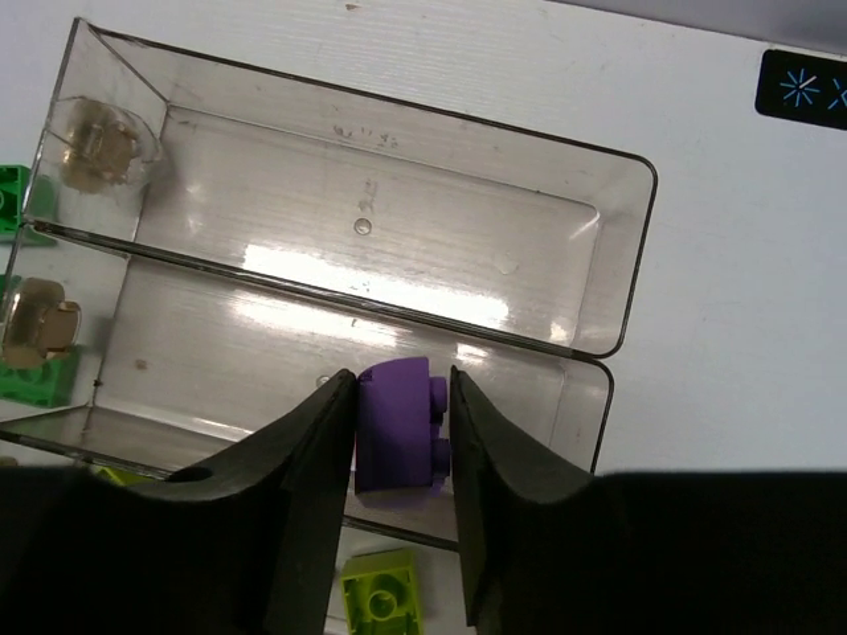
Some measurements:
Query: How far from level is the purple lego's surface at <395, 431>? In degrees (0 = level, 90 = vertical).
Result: 17 degrees
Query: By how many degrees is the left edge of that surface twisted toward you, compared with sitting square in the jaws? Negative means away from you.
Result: -11
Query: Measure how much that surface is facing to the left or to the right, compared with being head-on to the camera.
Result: 14 degrees to the left
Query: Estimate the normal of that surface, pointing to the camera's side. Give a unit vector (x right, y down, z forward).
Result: (-0.18, -0.29, -0.94)
